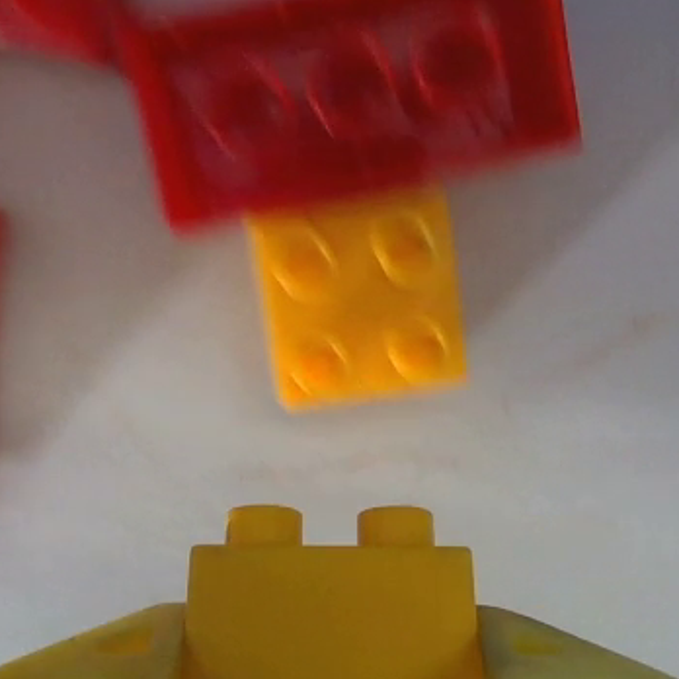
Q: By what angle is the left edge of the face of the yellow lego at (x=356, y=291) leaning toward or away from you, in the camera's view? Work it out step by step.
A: Normal (right, down, forward): (0.05, 0.15, -0.99)
Result: toward by 4°
